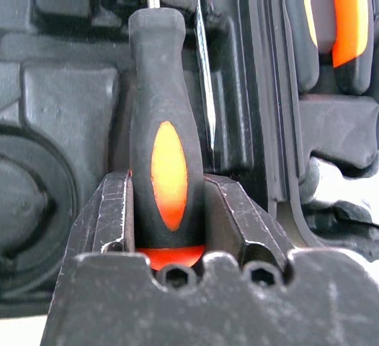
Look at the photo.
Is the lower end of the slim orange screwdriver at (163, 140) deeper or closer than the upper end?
closer
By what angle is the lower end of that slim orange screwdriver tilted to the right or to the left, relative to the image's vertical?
right by 4 degrees
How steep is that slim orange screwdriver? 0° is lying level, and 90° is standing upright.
0 degrees
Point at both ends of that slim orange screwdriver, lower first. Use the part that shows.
(171, 268) and (155, 0)
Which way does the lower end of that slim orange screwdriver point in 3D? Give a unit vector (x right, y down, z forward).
[0.07, 0.99, -0.09]
